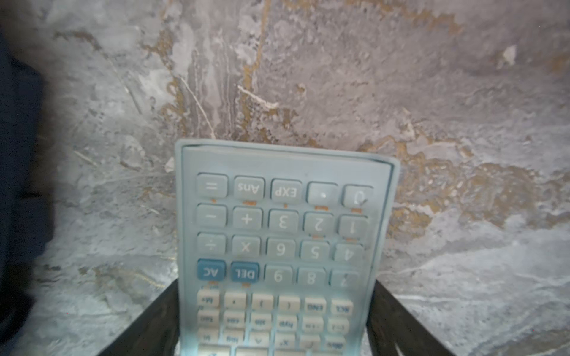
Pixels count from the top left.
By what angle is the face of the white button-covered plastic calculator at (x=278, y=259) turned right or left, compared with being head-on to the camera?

right by 3°

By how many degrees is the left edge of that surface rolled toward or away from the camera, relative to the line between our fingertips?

0°

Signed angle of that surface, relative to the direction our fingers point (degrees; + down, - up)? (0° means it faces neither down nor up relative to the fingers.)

-15

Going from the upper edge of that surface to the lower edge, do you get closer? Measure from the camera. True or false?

false

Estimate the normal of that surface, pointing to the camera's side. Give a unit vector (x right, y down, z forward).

[0.08, 0.22, -0.97]

